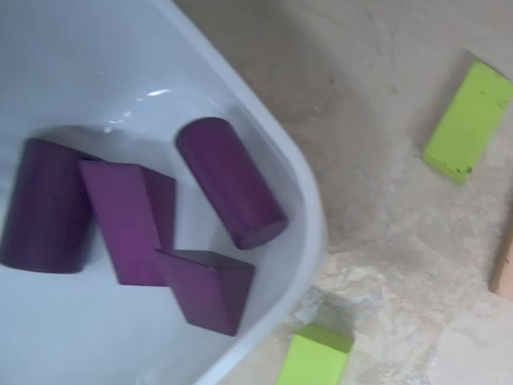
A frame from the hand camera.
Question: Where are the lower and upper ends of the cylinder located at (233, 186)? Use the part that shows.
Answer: (266, 242) and (195, 120)

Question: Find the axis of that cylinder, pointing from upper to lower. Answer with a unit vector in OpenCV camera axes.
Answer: x=0.42, y=0.82, z=-0.39

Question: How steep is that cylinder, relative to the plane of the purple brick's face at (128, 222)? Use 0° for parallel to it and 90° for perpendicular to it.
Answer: 18°.

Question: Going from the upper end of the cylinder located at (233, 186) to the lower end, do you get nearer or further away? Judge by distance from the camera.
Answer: Nearer.

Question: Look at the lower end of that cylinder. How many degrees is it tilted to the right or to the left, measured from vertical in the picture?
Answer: 30° right.

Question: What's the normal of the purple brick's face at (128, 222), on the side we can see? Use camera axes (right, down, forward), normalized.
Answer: x=-0.39, y=0.13, z=-0.91

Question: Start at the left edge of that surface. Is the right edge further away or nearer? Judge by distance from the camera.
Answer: Nearer.

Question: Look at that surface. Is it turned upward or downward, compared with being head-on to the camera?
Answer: Down.

